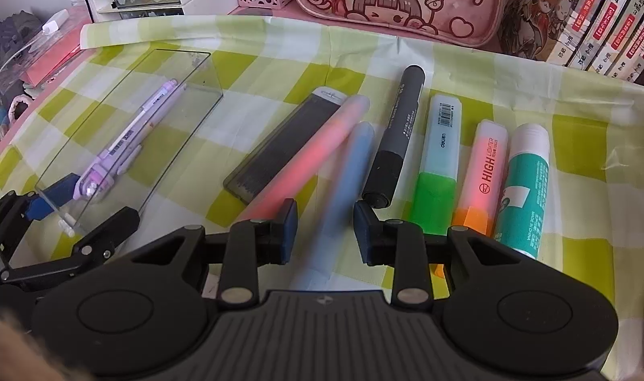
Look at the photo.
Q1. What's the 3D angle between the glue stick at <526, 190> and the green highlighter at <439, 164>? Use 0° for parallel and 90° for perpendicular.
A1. 10°

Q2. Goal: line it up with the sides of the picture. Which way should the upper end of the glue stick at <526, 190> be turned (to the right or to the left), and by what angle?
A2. turn it 7° to the left

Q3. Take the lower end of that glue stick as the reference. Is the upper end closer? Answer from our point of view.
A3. no

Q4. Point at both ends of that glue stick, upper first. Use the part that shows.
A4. <531, 123> and <514, 255>

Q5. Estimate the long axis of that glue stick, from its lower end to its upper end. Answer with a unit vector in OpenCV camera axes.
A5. x=0.50, y=-0.76, z=0.41

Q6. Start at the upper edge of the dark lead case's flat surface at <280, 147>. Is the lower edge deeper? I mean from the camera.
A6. no

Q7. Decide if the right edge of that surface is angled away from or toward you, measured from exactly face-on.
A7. toward me

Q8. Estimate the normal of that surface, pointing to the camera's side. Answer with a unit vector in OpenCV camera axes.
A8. x=-0.12, y=-0.52, z=-0.84

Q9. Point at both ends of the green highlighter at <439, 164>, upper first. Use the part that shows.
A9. <446, 94> and <427, 233>

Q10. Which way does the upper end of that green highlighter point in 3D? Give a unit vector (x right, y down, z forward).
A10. x=0.34, y=-0.82, z=0.45

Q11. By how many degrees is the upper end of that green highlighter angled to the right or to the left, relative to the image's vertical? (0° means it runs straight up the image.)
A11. 8° to the right

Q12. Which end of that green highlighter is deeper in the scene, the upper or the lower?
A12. the upper end

